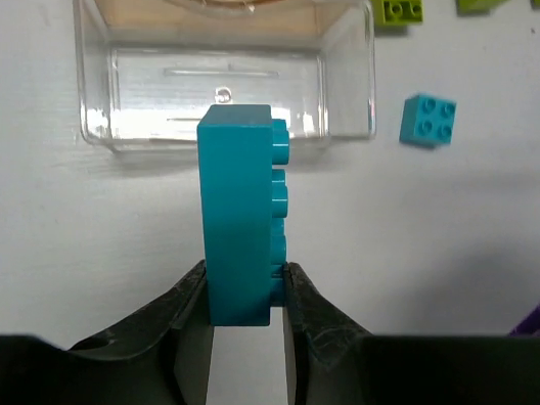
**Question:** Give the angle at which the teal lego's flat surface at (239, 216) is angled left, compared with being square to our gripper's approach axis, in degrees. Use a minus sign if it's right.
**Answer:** -2

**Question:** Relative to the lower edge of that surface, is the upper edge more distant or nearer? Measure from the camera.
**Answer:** Nearer.

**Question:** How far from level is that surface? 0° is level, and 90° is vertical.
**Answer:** 24°.

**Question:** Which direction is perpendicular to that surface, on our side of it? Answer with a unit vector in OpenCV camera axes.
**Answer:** [0.03, 0.37, -0.93]

